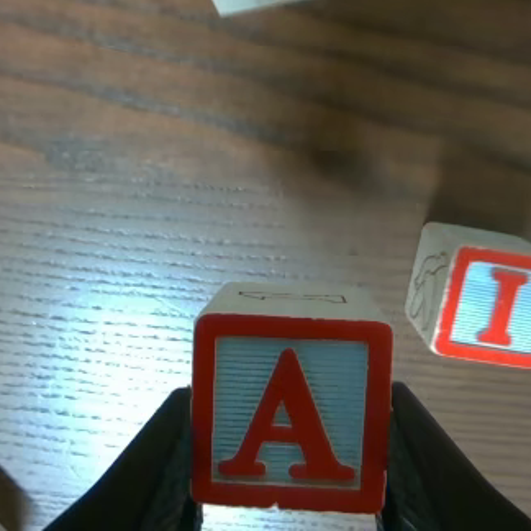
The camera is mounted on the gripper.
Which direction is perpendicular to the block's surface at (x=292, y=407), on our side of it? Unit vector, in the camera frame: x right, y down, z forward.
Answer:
[-0.03, 0.05, -1.00]
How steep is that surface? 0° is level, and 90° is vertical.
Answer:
12°
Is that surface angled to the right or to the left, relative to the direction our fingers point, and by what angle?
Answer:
0°
